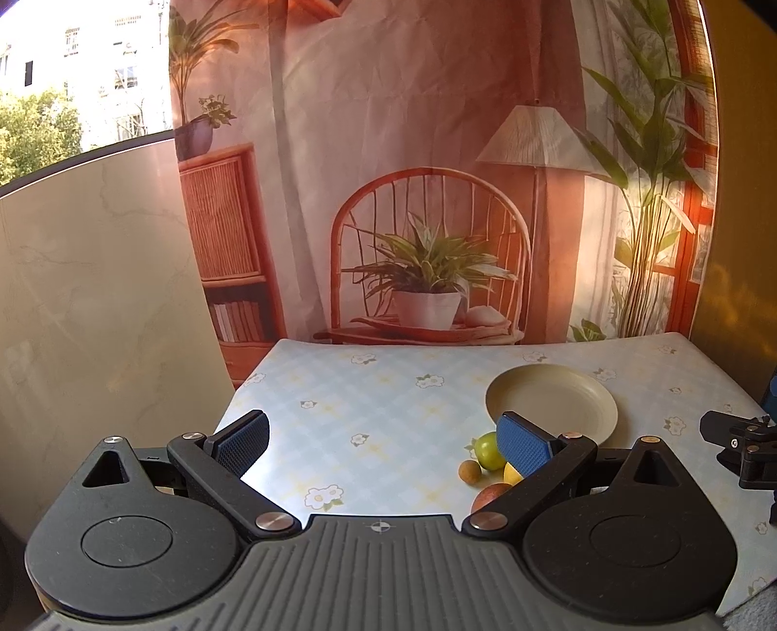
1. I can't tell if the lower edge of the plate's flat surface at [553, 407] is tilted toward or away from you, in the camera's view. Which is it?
Toward
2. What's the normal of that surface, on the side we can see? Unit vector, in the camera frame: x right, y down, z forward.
x=-0.09, y=-0.88, z=-0.46
